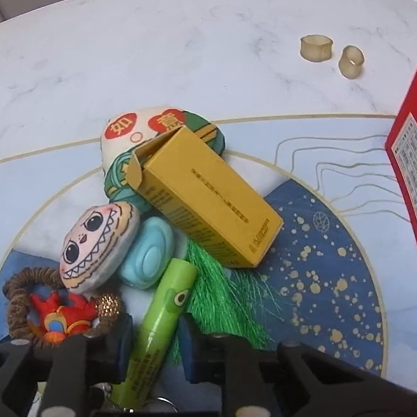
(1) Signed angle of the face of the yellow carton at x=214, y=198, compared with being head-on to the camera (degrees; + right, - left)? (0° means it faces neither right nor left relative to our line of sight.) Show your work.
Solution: Normal (right, down, forward): x=0.41, y=-0.18, z=-0.89
Result: 26
